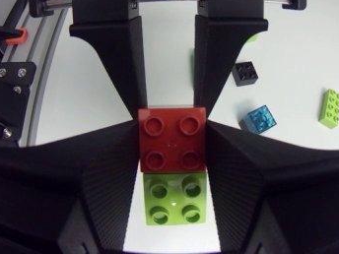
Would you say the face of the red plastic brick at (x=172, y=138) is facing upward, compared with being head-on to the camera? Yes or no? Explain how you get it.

Normal (right, down, forward): x=-0.05, y=0.10, z=-0.99
Result: no

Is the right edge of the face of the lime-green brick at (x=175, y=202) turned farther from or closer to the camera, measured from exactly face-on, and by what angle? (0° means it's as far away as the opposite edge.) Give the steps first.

Normal (right, down, forward): x=0.04, y=0.07, z=-1.00
Result: farther by 4°

